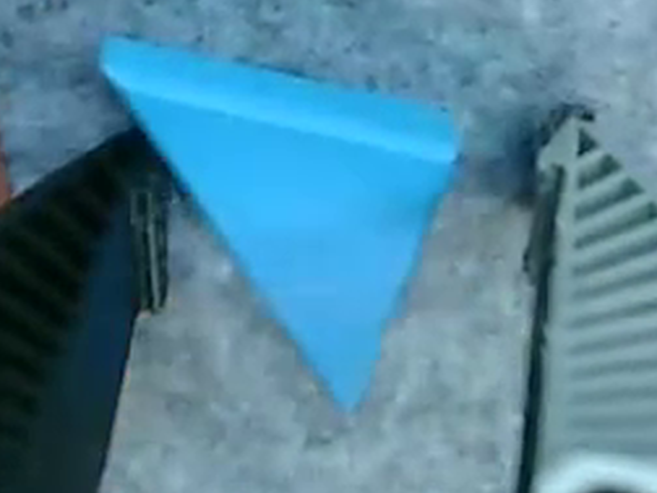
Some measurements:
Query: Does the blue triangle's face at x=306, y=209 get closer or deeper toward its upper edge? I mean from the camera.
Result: Closer.
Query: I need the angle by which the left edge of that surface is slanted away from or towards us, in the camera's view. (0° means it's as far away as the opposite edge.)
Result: Away by 2°.
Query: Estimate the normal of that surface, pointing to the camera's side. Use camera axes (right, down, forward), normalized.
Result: x=-0.02, y=0.65, z=-0.76
